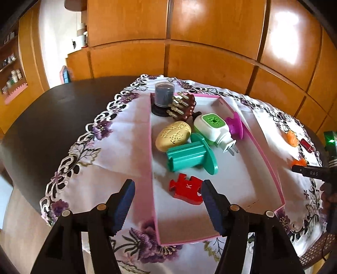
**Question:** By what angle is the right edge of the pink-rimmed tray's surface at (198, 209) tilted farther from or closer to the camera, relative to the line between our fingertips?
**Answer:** farther by 2 deg

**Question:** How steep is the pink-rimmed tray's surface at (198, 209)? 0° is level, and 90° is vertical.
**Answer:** 1 deg

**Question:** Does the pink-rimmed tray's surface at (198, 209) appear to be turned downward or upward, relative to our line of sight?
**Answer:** up

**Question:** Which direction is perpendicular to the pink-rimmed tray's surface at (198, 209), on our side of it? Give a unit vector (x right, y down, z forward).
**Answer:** x=0.06, y=-0.71, z=-0.70

